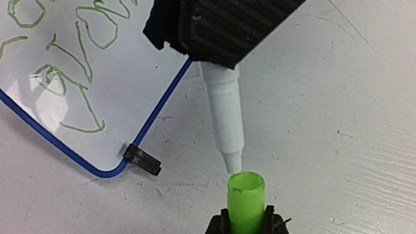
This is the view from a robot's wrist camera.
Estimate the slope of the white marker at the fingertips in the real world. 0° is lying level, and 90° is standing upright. 66 degrees
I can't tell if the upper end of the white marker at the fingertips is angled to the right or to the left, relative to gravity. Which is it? to the right
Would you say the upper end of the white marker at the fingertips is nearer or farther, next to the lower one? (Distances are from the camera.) nearer
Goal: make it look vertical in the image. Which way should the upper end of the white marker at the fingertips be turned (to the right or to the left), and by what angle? turn it 7 degrees to the right
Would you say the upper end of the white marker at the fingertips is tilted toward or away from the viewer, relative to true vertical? away from the viewer
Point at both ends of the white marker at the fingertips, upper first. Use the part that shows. (219,60) and (234,173)
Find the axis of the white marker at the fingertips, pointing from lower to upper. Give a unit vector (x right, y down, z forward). x=-0.13, y=-0.79, z=-0.60
